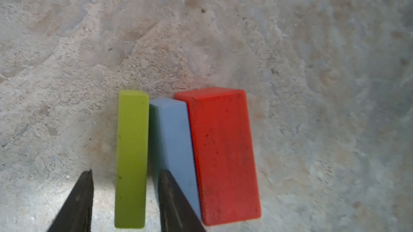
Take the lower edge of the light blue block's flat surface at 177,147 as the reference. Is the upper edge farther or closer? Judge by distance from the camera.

Closer.

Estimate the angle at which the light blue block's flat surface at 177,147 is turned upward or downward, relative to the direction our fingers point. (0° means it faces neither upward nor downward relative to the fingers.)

Upward by 29 degrees.

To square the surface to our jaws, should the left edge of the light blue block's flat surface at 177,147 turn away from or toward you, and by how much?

Turn it away from me by 1 degree.

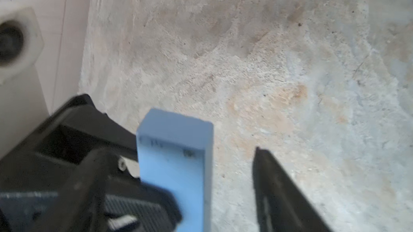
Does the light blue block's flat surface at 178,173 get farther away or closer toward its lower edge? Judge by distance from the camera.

Farther away.

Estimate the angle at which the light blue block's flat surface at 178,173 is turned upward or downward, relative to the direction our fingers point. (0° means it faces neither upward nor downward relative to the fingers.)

Upward by 8 degrees.

